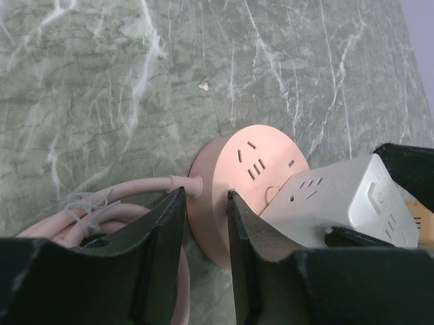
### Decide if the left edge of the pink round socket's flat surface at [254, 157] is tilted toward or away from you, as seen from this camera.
toward

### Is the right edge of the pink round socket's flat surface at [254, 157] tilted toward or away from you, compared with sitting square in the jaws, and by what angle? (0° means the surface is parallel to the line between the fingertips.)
away by 35 deg

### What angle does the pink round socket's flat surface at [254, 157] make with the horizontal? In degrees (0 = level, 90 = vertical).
2 deg

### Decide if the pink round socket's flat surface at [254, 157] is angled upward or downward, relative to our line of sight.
up

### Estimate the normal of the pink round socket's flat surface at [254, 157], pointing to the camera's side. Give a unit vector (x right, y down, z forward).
[0.58, -0.18, -0.80]

